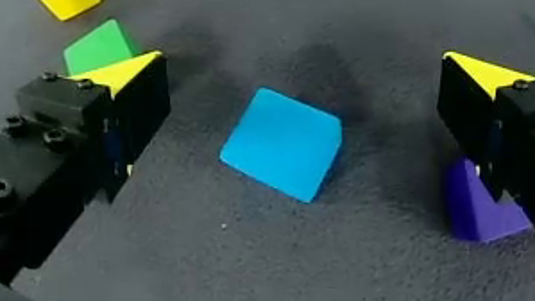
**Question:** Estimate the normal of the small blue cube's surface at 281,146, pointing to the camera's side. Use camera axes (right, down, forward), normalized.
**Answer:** x=-0.19, y=-0.18, z=-0.96

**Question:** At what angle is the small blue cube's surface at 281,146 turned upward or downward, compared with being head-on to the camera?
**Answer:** Upward by 11 degrees

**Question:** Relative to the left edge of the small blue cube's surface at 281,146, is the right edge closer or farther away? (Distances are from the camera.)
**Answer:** Closer

